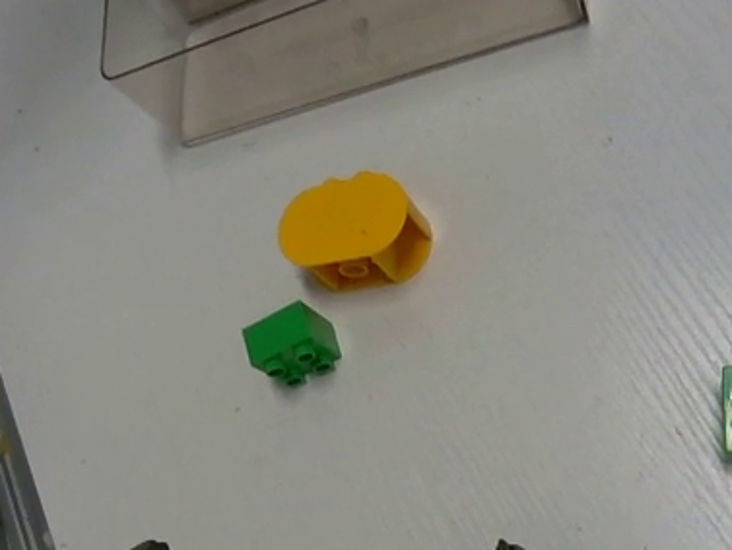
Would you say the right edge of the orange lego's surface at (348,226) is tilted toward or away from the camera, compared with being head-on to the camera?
Toward.
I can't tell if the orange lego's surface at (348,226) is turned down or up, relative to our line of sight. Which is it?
Up.
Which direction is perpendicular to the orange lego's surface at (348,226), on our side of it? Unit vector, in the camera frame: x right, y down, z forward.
x=-0.42, y=-0.39, z=-0.82
